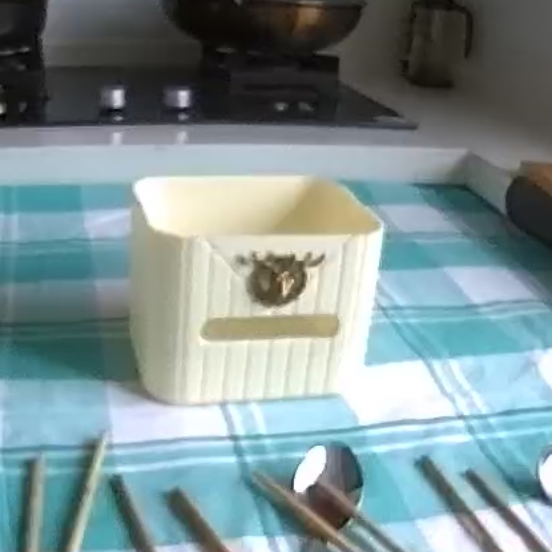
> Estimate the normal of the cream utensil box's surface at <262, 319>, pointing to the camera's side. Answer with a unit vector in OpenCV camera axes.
x=0.27, y=0.42, z=-0.87
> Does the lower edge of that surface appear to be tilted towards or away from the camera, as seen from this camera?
away
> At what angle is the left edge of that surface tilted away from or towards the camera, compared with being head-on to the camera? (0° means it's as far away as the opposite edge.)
towards by 17°
